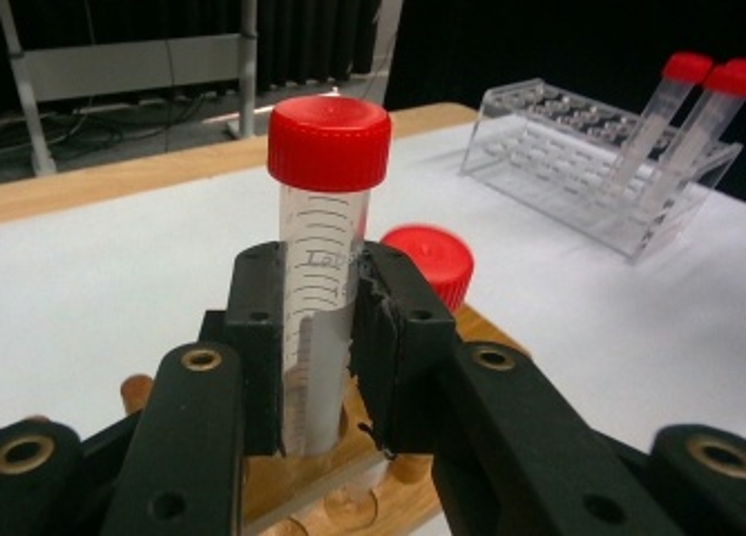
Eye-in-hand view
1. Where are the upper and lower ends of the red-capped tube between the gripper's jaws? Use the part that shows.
x=332, y=98 and x=307, y=456
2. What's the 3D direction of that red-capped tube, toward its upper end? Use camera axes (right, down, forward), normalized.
x=0.11, y=-0.85, z=-0.52
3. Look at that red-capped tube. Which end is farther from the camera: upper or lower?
Lower
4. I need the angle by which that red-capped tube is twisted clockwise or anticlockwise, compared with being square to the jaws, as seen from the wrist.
0 deg
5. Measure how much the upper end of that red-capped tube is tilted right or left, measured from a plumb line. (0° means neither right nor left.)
Left by 4 deg
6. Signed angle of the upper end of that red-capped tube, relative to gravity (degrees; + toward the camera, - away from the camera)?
-6
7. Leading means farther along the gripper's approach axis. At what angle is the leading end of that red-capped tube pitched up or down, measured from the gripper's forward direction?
Down by 75 deg
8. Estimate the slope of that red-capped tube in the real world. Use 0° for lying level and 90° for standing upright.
83 deg
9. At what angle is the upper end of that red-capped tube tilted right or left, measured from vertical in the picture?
Right by 4 deg
